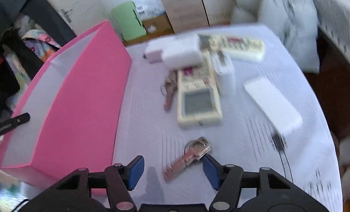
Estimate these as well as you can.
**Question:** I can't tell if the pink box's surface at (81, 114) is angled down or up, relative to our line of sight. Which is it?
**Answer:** up

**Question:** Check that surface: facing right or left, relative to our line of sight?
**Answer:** right

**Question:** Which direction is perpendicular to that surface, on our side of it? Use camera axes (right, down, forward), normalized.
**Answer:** x=0.95, y=-0.22, z=-0.21

